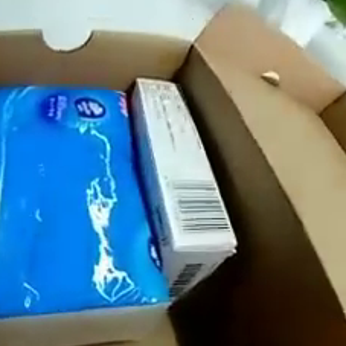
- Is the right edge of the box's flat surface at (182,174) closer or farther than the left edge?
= farther
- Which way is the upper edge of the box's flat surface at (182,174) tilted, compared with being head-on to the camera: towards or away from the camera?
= away from the camera
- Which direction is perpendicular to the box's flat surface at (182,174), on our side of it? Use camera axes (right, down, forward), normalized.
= [0.24, -0.68, -0.70]
